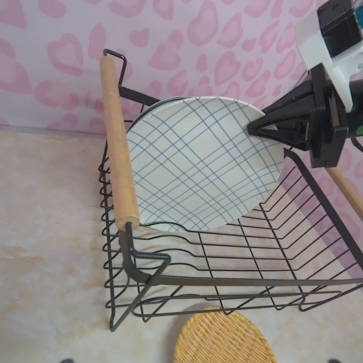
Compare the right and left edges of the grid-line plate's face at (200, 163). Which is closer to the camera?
left
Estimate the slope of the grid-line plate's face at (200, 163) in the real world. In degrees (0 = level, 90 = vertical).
89 degrees
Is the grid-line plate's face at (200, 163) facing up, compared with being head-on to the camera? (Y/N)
N
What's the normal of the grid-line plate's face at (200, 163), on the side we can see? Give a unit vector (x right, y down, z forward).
x=0.12, y=0.70, z=-0.70
